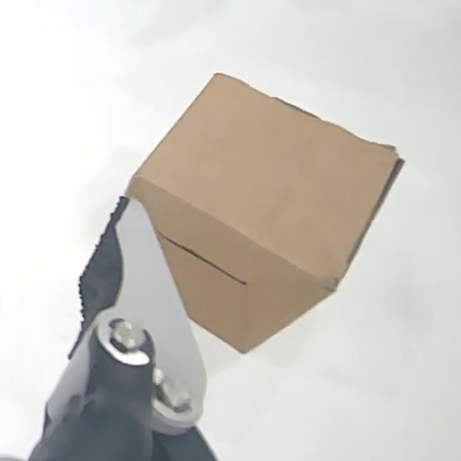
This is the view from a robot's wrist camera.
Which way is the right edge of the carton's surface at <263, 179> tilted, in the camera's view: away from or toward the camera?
Away from the camera
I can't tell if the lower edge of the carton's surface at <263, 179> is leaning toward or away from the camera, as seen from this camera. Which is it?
Toward the camera
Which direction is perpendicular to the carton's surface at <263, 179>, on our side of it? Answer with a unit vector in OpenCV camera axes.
(0.35, -0.49, -0.80)
